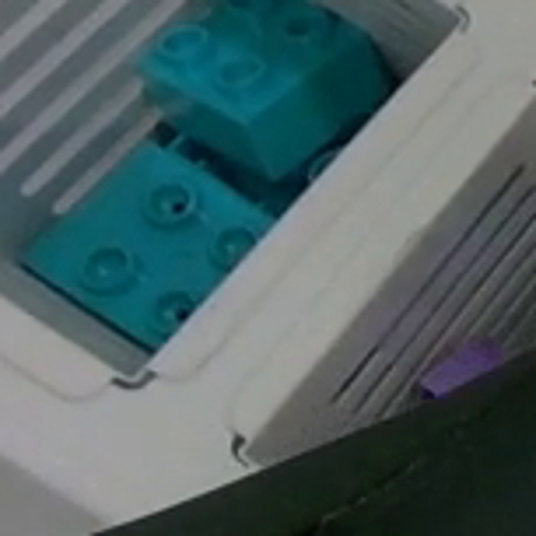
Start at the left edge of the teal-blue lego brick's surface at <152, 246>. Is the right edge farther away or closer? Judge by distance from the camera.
Closer
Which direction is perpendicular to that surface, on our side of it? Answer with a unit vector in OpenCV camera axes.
x=-0.40, y=-0.34, z=-0.85
